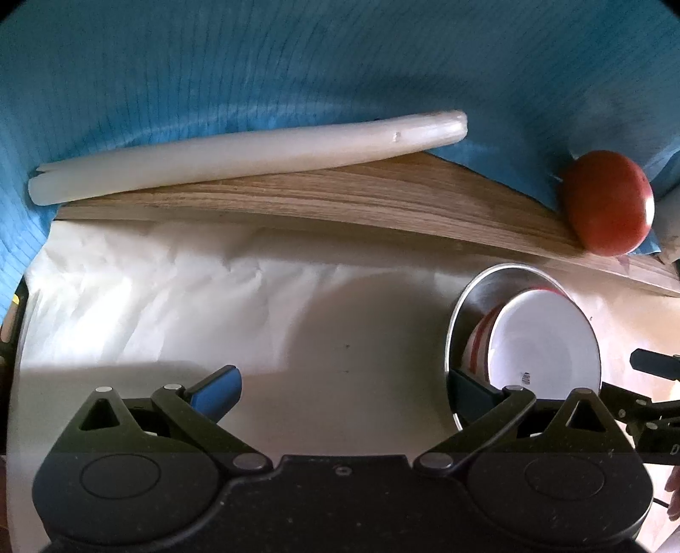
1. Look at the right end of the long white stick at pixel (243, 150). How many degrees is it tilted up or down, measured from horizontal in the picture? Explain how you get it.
Ends: right (466, 146); left (31, 205)
Result: Up by 8°.
